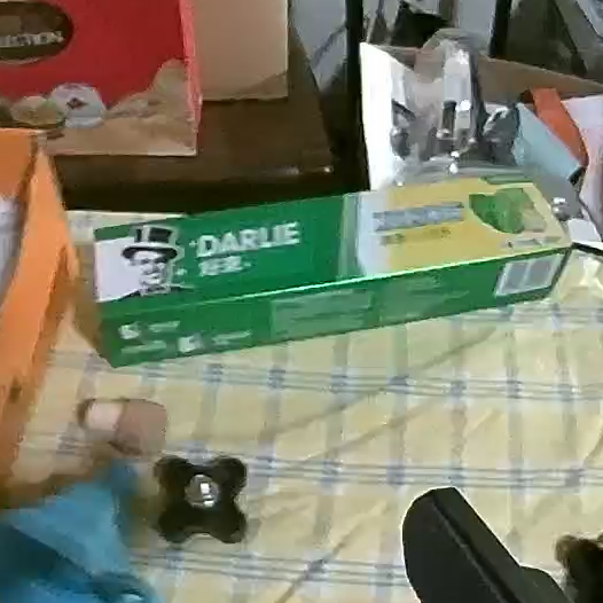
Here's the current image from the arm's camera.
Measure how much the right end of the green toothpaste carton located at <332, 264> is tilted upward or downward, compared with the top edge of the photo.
upward by 9 degrees
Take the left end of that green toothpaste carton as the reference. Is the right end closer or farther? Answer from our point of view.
farther
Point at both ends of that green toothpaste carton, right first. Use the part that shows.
<566, 226> and <95, 300>
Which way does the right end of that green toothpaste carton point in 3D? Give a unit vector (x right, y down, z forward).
x=0.97, y=-0.15, z=0.19
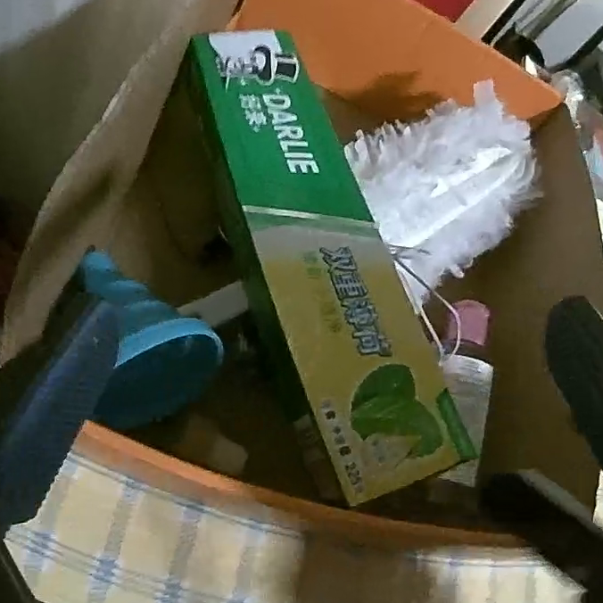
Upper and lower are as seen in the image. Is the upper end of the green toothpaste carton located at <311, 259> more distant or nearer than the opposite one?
more distant
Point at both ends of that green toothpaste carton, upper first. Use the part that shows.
<229, 24> and <399, 488>
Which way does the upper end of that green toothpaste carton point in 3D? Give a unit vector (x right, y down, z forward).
x=-0.31, y=-0.90, z=0.30
